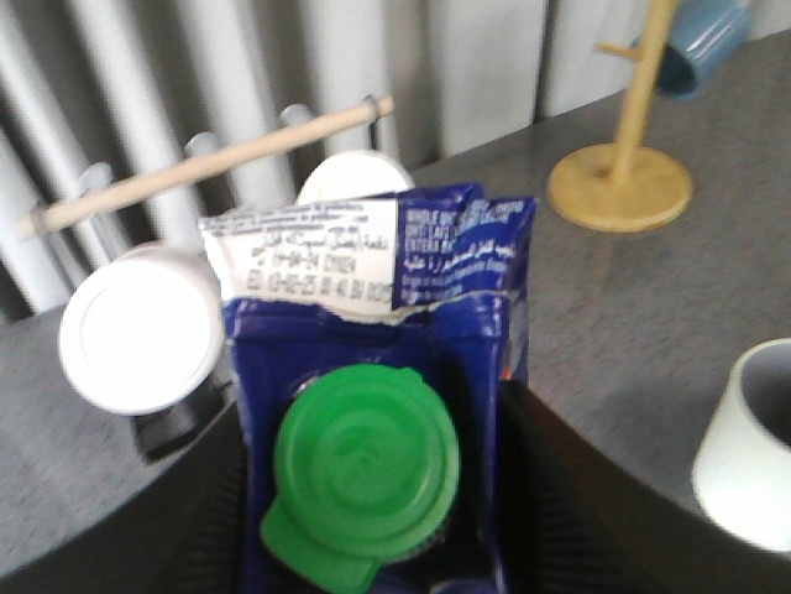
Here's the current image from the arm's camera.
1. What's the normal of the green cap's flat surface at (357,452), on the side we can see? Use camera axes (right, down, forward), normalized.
x=0.06, y=-0.14, z=-0.99
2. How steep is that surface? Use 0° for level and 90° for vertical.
36°.
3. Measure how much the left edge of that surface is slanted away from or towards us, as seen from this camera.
0°.
